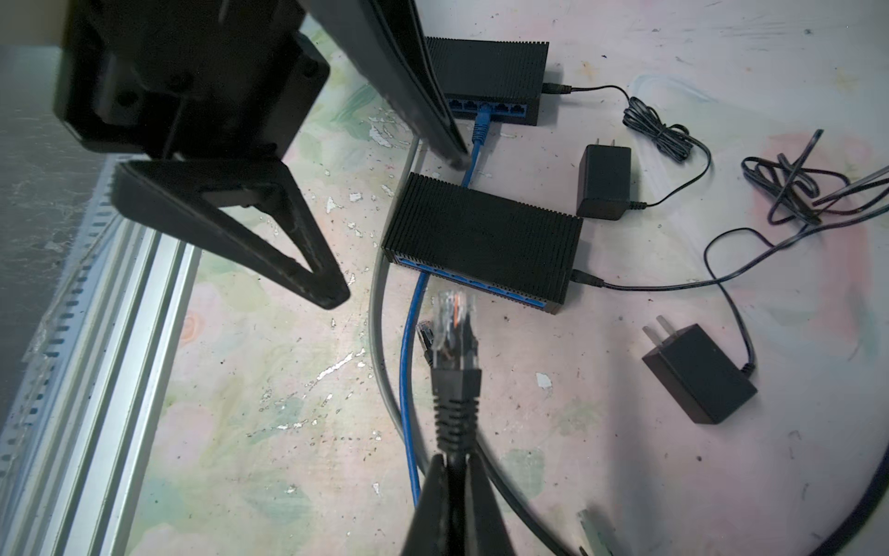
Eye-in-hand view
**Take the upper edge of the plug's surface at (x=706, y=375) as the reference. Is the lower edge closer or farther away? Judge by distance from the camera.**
closer

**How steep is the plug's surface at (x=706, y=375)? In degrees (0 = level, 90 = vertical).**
1°

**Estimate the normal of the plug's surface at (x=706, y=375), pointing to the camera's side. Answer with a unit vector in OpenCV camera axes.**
x=-0.12, y=-0.36, z=-0.92

